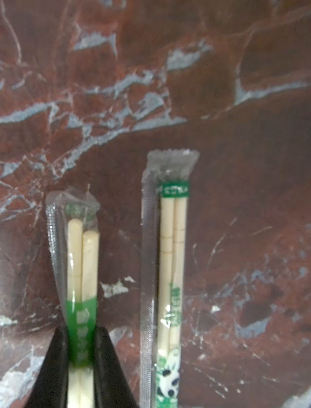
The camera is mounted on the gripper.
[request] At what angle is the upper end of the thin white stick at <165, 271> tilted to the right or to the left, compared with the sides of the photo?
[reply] Right by 2°
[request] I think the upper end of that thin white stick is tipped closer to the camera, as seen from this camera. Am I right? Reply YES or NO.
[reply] YES
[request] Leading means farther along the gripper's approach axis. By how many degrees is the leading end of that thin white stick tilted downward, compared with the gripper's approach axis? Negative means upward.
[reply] -74
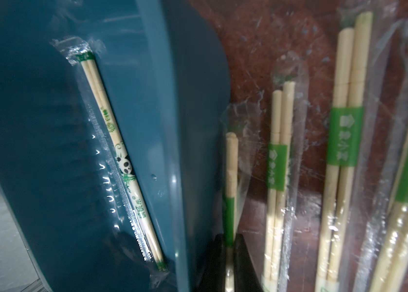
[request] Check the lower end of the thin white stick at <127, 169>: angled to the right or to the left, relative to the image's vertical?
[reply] Right
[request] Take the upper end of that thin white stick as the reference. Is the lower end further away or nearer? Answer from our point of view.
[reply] Further away
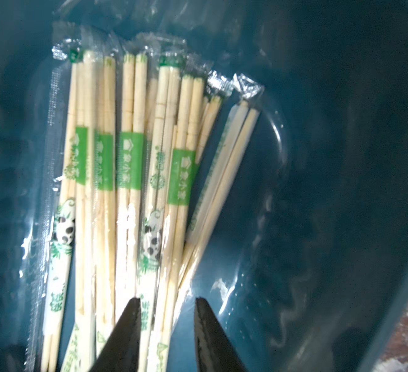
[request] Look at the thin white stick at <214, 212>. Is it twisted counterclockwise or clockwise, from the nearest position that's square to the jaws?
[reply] CW
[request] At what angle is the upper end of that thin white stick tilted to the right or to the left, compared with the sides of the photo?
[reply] Right by 22°
